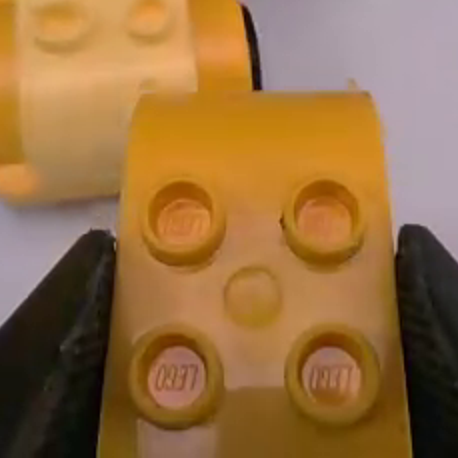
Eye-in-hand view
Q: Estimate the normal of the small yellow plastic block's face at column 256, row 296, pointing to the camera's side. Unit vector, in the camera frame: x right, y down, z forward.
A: (-0.02, -0.21, -0.98)
